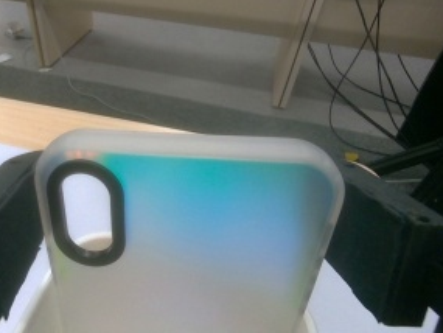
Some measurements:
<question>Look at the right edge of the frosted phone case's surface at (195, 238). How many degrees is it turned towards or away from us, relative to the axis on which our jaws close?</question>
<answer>2° towards</answer>
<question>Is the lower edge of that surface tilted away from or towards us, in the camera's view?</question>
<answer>away</answer>
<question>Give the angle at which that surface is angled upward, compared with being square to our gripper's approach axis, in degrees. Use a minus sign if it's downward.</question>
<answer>-8</answer>
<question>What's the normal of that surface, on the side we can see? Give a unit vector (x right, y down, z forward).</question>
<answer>(0.17, 0.49, -0.86)</answer>
